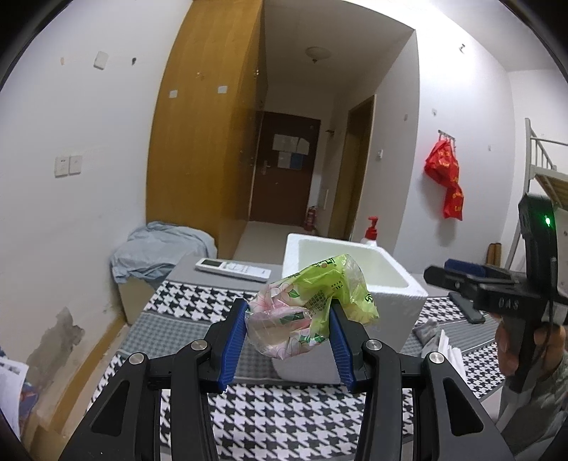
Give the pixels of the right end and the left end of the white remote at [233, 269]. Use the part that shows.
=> [270, 276] and [196, 262]
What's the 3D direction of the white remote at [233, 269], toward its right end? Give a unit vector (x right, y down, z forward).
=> (0.99, 0.16, -0.03)
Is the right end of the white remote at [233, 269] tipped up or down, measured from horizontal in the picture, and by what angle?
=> down by 10 degrees
